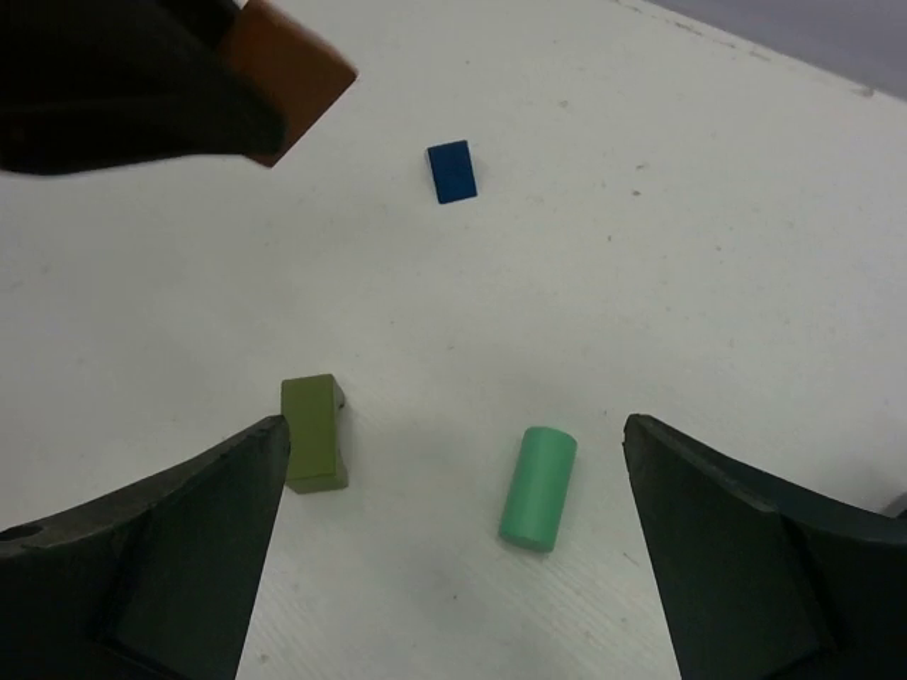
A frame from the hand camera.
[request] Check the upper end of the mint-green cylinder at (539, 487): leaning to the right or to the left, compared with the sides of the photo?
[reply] right
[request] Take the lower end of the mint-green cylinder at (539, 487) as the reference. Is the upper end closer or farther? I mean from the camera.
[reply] farther
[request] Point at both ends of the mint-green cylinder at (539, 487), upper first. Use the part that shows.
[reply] (553, 428) and (524, 548)
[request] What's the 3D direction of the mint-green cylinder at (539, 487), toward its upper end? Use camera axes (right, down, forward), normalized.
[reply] (0.29, -0.88, 0.37)
